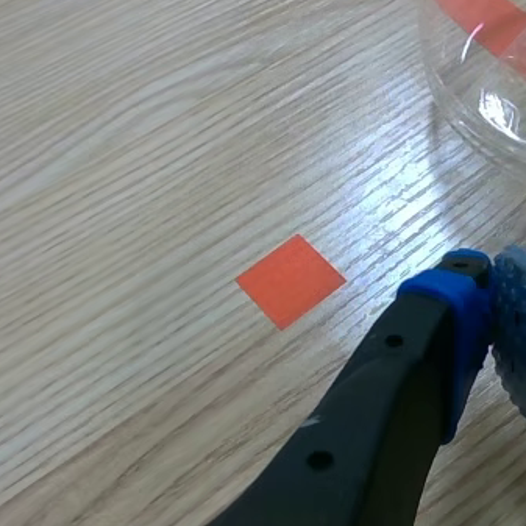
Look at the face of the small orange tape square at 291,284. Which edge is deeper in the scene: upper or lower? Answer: upper
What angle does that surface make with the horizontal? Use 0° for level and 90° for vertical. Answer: 0 degrees
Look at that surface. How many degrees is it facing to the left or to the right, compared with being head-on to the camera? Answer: left by 15 degrees
